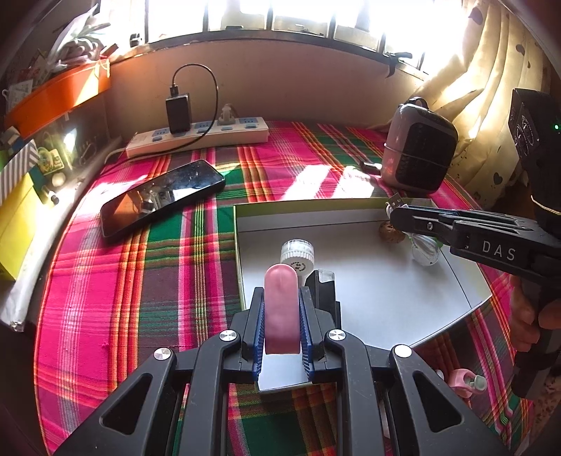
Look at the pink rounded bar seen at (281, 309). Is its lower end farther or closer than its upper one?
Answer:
closer
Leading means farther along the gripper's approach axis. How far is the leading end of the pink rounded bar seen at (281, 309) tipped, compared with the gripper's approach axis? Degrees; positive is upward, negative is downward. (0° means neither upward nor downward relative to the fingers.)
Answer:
45
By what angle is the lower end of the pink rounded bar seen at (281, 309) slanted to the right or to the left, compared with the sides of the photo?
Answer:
2° right
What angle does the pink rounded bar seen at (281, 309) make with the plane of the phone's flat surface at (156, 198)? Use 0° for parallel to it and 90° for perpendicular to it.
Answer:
10°
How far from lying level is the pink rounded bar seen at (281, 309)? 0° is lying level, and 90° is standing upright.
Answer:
11°
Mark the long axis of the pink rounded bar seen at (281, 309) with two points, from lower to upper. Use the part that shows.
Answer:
(282, 354) and (280, 264)
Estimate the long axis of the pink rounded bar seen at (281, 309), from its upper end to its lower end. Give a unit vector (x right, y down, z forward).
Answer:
x=0.03, y=0.84, z=-0.54
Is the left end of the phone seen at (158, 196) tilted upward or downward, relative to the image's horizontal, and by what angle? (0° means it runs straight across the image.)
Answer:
27° down
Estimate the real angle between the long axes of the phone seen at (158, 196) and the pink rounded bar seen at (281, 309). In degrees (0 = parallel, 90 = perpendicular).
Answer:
51°
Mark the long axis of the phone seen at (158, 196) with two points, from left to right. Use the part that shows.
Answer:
(100, 229) and (221, 169)
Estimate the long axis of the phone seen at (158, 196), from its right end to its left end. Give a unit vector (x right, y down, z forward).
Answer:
x=-0.74, y=0.45, z=-0.51
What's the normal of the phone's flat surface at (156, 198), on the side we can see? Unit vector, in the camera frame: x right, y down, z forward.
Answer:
x=0.09, y=-0.68, z=-0.73
